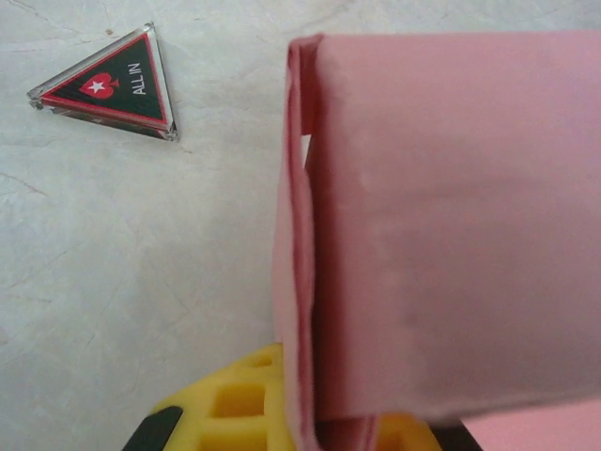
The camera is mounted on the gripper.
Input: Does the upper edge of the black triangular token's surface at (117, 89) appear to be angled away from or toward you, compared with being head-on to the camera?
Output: away
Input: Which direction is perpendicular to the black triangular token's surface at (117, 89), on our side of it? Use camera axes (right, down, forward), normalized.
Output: [0.09, -0.39, -0.92]
